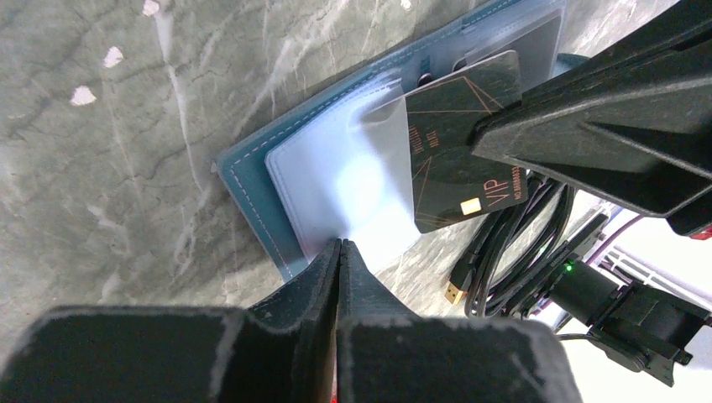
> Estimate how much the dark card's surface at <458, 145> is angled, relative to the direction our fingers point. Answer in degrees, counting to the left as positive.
-6
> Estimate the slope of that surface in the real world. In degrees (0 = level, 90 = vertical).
30 degrees.
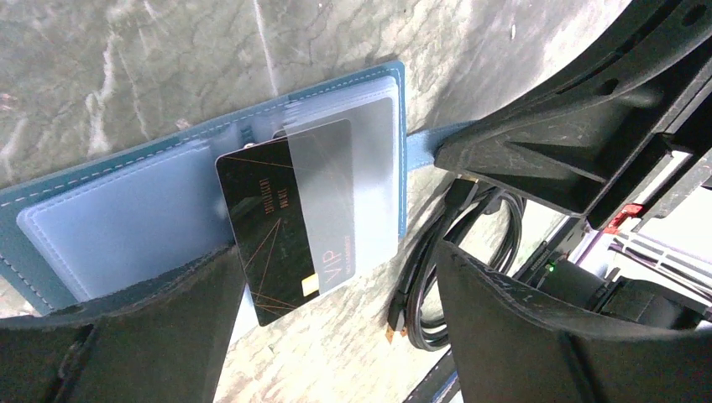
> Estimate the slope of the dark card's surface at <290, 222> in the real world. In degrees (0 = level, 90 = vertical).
3 degrees.
